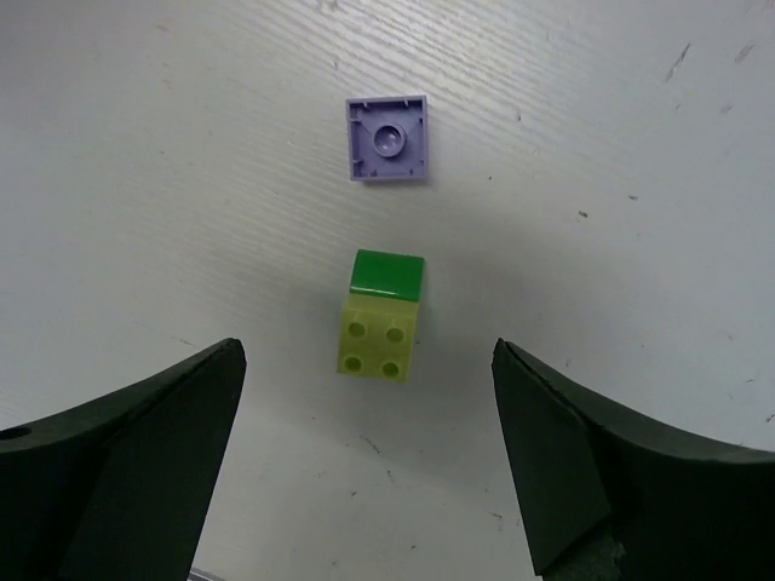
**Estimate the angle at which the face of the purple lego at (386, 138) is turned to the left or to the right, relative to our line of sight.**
7° to the left

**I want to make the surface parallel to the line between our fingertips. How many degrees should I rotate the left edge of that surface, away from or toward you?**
Turn it 7° toward me

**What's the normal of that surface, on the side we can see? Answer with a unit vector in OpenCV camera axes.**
[-0.13, 0.34, -0.93]

